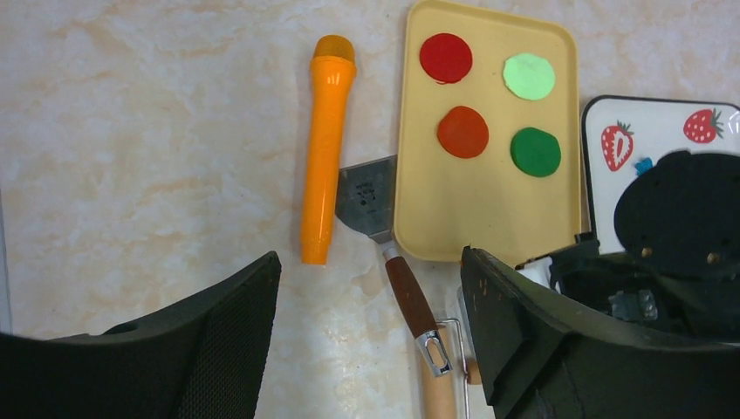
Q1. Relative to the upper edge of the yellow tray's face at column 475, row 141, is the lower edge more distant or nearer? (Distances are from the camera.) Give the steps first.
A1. Normal (right, down, forward): x=0.16, y=-0.15, z=-0.98
Result: Nearer

